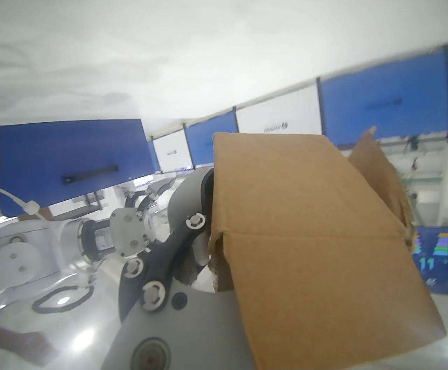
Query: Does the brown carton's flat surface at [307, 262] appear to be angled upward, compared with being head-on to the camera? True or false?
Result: true
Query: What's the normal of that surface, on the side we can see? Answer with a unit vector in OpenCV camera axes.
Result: (0.02, -0.67, -0.74)
